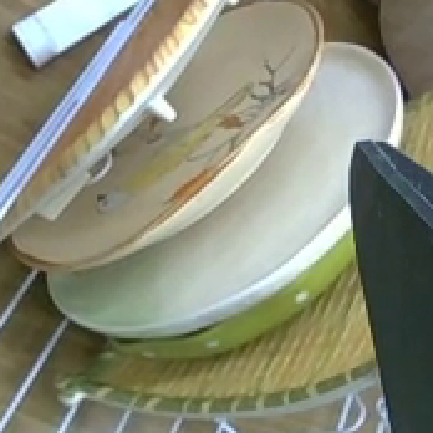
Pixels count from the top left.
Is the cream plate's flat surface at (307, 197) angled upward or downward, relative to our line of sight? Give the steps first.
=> Normal (right, down, forward): [-0.43, -0.69, -0.58]
Result: Up.
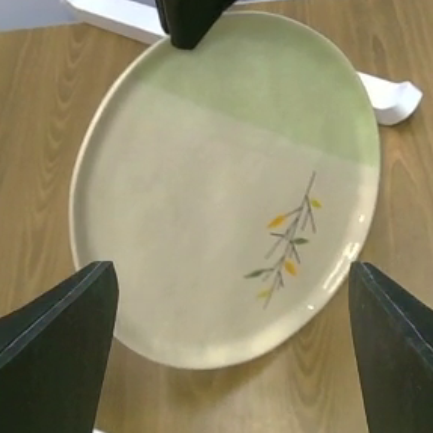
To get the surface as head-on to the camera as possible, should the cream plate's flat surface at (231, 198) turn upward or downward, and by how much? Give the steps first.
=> Normal (right, down, forward): [0.48, 0.29, -0.83]
Result: Turn it 18 deg up.
